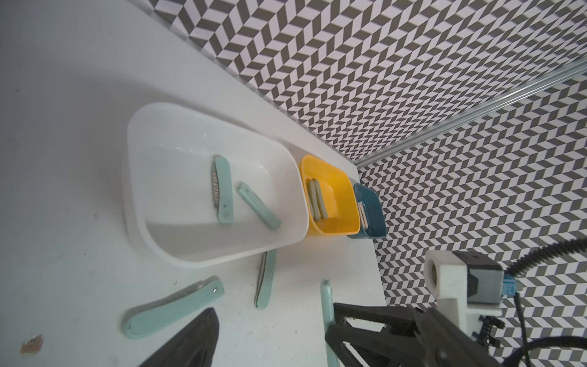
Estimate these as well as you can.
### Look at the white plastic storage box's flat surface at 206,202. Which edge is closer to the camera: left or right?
Left

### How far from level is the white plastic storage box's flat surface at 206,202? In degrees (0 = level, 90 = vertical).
1°

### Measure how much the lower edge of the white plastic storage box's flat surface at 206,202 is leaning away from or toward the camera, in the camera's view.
Toward by 17°

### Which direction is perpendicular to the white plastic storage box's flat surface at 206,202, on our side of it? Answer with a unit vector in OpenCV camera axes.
[0.76, -0.31, -0.57]

